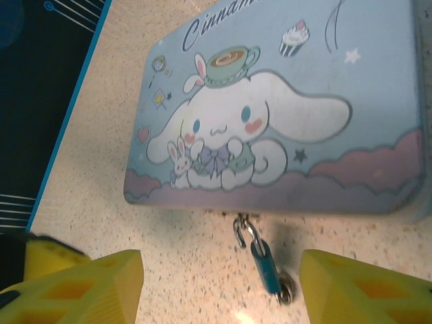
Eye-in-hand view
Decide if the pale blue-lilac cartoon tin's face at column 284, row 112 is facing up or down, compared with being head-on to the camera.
Up
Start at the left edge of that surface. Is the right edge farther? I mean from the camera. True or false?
False
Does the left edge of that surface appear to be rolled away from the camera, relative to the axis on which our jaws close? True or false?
True
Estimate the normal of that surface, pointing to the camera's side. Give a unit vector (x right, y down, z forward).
x=-0.67, y=-0.22, z=-0.70
